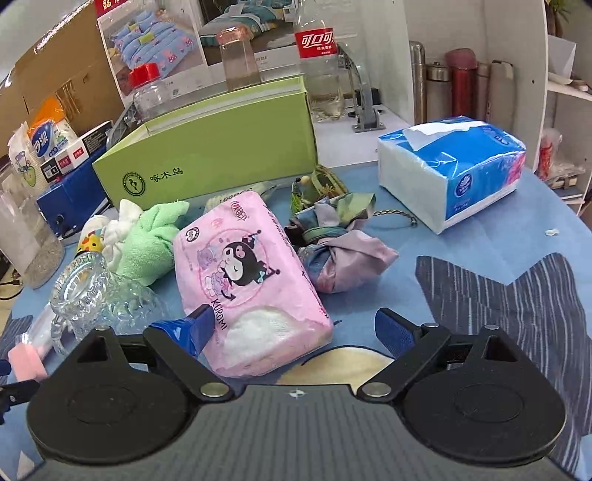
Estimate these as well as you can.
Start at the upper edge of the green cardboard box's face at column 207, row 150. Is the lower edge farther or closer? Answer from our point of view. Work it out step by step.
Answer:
Normal (right, down, forward): x=-0.01, y=0.66, z=-0.75
Result: Farther
